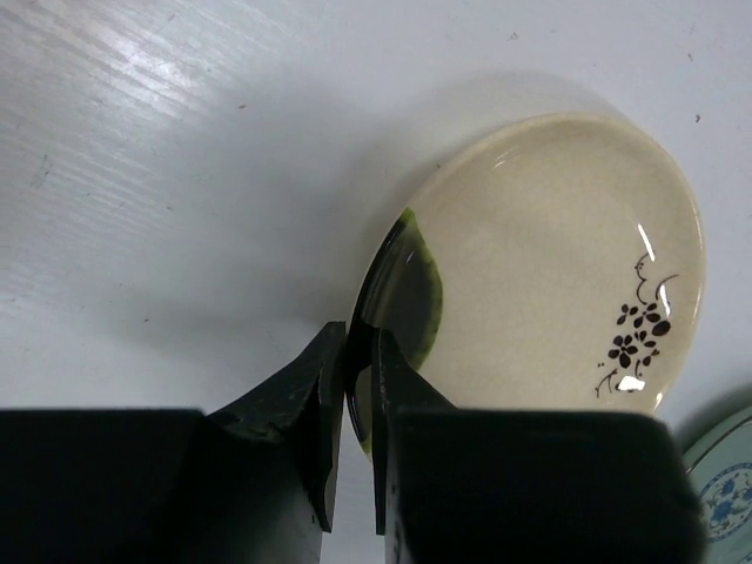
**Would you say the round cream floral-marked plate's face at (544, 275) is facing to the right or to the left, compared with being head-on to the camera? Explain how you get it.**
Normal (right, down, forward): (0.27, 0.28, -0.92)
Result: Right.

